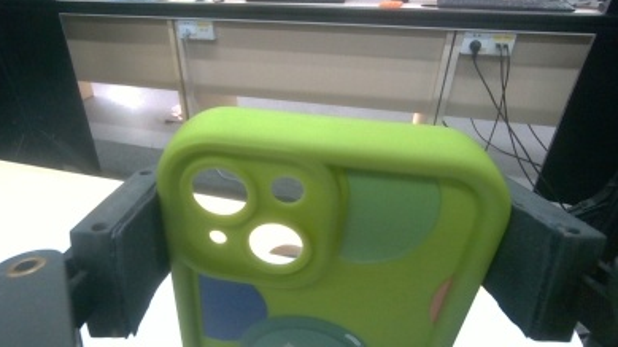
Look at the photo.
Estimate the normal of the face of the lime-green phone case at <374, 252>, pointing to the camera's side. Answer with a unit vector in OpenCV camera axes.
[-0.04, 0.42, -0.91]
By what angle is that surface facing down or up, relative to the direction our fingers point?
down by 4°
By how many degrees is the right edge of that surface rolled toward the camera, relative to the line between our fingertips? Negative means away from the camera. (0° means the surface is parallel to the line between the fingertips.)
7
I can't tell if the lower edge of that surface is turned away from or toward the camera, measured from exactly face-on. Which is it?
away
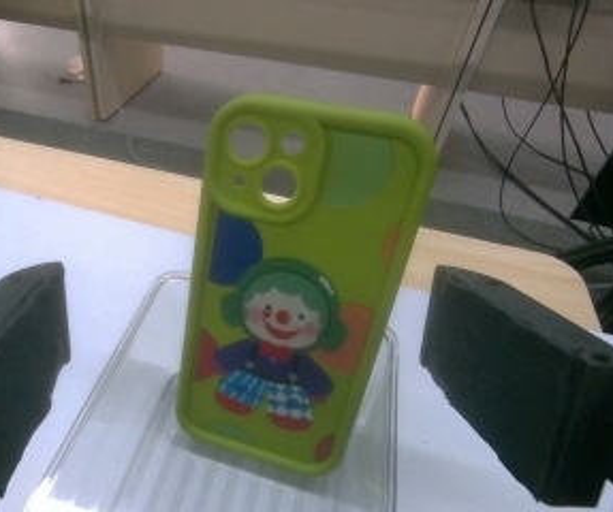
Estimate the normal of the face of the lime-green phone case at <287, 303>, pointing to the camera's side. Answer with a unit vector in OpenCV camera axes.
[-0.08, 0.36, -0.93]
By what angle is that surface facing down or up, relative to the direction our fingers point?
down by 4°
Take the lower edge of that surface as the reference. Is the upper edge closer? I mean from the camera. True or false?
true
